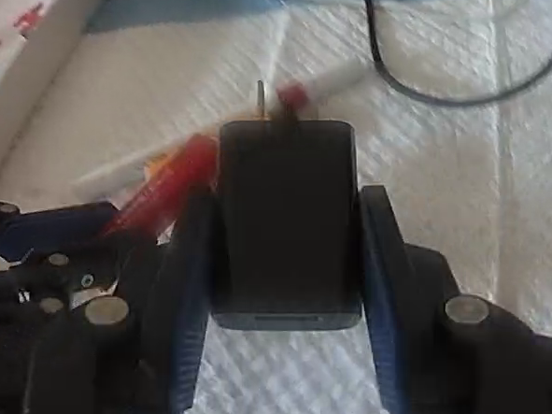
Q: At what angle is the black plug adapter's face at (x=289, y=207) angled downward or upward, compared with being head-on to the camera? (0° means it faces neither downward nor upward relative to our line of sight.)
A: Upward by 16 degrees.
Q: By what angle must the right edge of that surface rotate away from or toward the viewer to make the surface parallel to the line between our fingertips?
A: Turn it toward the viewer by 5 degrees.
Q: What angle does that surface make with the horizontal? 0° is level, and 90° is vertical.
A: 27 degrees.
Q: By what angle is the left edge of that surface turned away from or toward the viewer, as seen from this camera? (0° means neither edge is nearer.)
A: Toward the viewer by 6 degrees.
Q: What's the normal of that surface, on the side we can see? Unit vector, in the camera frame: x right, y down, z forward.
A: x=0.07, y=-0.28, z=-0.96
